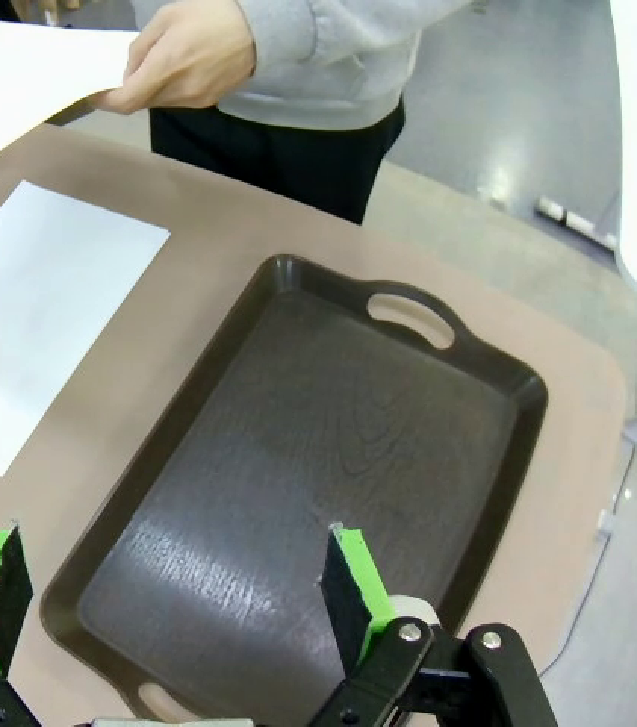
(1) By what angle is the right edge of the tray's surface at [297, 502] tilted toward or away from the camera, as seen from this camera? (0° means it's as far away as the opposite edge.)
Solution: 3 deg away.
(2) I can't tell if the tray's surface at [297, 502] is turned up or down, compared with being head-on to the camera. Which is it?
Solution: Up.
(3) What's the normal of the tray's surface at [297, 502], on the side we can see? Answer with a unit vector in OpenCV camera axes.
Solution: (0.08, -0.43, -0.90)
